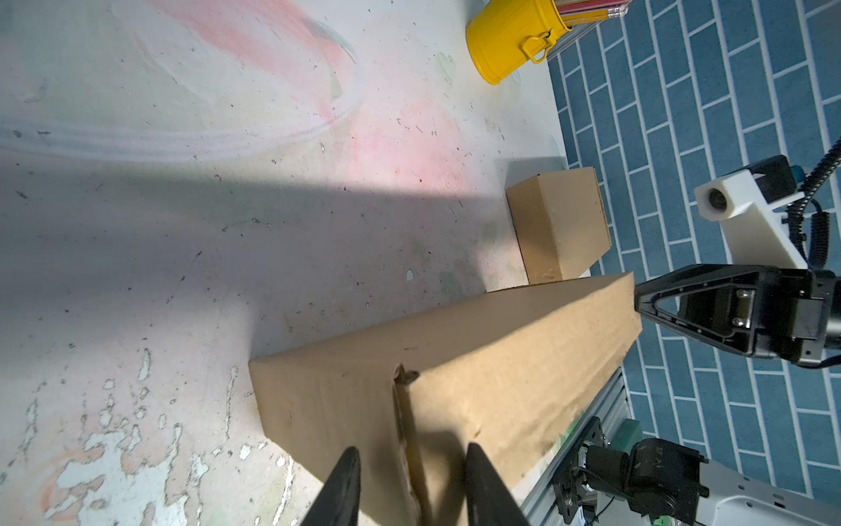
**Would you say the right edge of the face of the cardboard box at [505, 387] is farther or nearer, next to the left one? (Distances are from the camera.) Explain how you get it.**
Normal (right, down, forward): [0.68, -0.16, -0.72]
Result: farther

